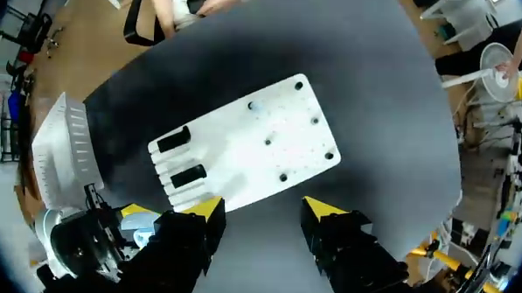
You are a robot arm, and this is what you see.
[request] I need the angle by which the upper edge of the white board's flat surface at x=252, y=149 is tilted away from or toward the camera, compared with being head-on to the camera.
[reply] 3 degrees toward
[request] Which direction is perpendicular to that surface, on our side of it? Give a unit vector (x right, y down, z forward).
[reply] [-0.01, 0.04, -1.00]
